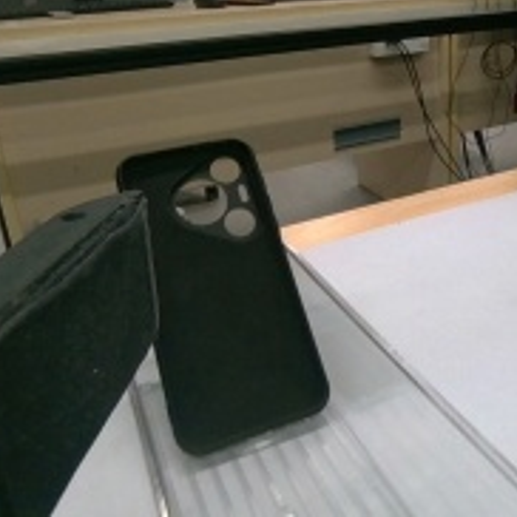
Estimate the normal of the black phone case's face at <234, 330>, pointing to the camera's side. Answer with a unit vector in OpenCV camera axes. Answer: (0.05, -0.37, -0.93)
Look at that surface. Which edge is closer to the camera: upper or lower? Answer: The lower edge
